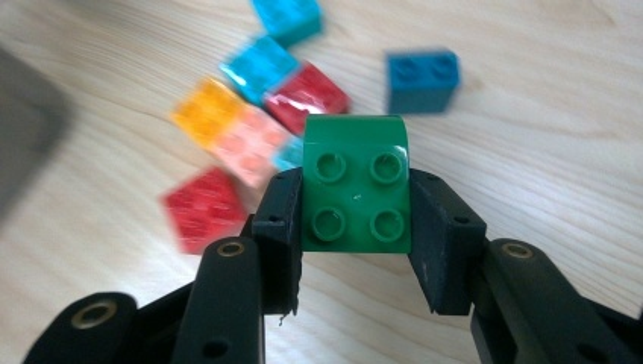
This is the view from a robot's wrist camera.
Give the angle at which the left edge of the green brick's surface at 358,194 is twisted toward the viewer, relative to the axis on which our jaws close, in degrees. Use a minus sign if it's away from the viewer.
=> -3
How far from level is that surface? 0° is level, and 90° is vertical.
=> 13°
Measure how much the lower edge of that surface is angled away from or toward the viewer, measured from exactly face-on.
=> toward the viewer by 1°
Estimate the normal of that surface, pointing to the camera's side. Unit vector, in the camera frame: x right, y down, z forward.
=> (-0.04, -0.06, -1.00)
